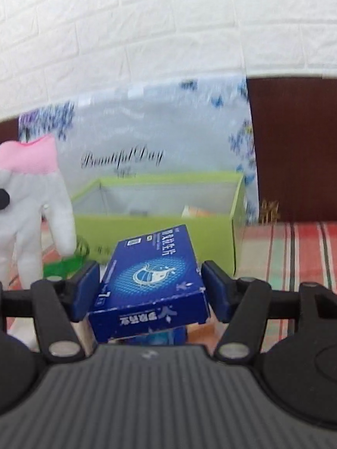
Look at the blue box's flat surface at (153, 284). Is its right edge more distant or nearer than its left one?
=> nearer
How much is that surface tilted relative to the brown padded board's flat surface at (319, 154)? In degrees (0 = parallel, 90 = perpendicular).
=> 86 degrees
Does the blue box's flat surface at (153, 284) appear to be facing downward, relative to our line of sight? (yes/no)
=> no
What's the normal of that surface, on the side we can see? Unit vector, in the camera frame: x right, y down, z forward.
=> (-0.22, -0.93, -0.31)
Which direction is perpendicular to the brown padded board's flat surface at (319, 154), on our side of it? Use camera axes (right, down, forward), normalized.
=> (-0.31, 0.43, -0.85)
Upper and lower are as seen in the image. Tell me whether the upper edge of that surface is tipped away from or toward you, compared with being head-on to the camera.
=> toward me
